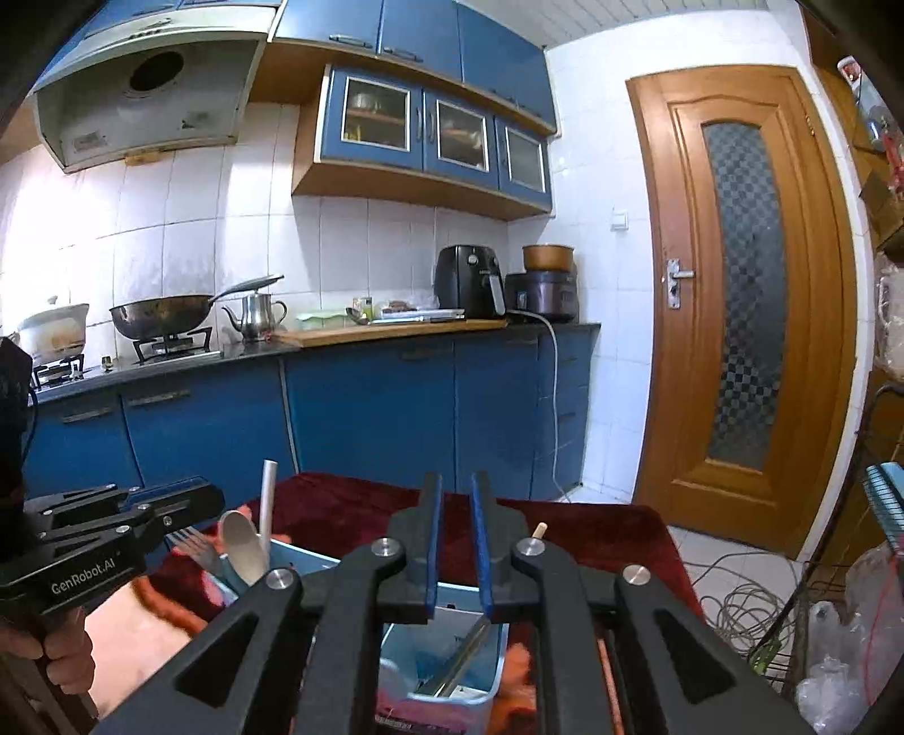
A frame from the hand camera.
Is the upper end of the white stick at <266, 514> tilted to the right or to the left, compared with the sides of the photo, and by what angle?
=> right by 3°
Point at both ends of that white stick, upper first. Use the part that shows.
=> <270, 460> and <265, 569>
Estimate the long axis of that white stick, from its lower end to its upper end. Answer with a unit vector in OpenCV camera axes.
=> (0.01, -0.91, 0.41)
